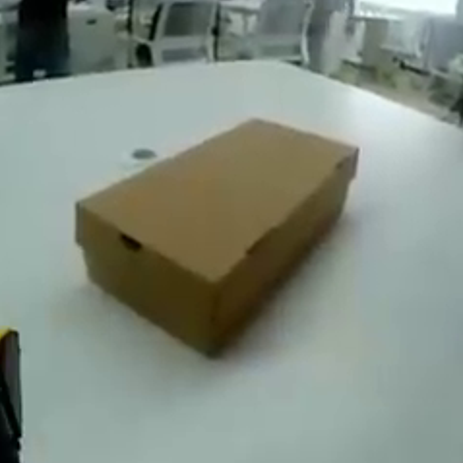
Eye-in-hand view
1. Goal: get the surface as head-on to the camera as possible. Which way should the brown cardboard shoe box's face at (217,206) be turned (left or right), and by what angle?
Turn it 4 degrees left.
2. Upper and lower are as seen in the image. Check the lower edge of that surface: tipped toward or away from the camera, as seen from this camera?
Toward.
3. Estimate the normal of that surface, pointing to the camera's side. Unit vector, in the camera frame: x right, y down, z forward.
(0.05, -0.81, -0.58)
